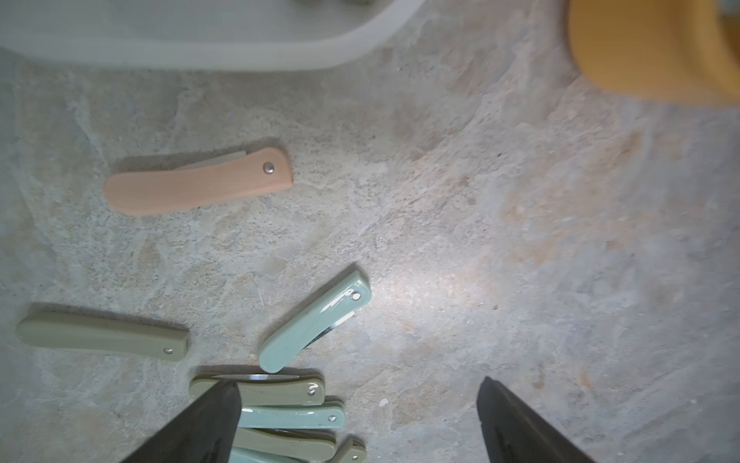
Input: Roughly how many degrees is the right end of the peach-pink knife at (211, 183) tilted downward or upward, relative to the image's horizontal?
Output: Up by 12 degrees.
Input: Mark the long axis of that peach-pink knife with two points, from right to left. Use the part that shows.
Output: (291, 165) and (107, 206)
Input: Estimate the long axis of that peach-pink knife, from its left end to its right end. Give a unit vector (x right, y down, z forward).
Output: x=0.98, y=-0.20, z=0.07
